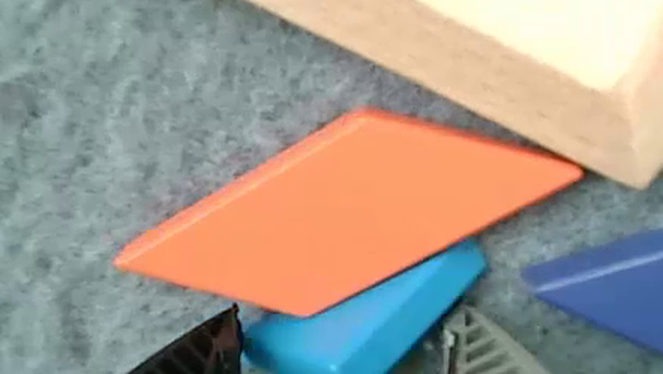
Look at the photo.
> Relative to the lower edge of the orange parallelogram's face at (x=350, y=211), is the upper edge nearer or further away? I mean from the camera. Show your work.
Normal (right, down, forward): [-0.04, 0.29, -0.96]
Result: nearer
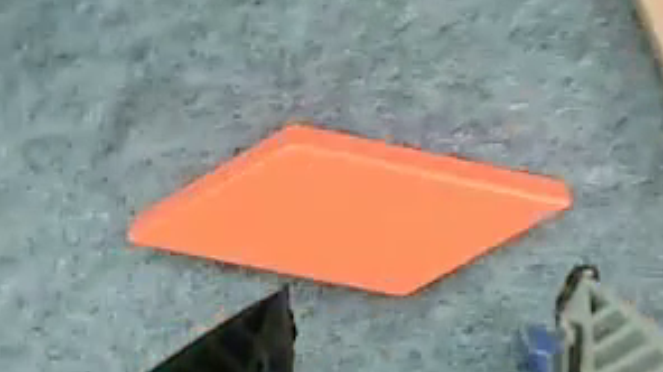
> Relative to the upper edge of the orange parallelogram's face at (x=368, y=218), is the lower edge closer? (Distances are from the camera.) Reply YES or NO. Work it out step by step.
Normal (right, down, forward): [-0.06, 0.48, -0.88]
Result: NO
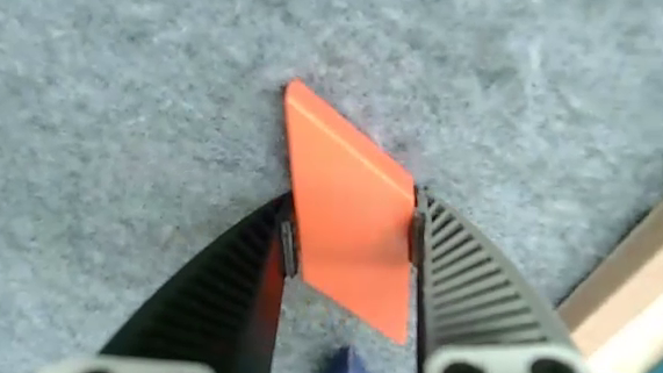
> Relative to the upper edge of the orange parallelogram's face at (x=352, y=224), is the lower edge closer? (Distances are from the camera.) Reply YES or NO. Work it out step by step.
Normal (right, down, forward): [-0.11, 0.65, -0.76]
Result: NO
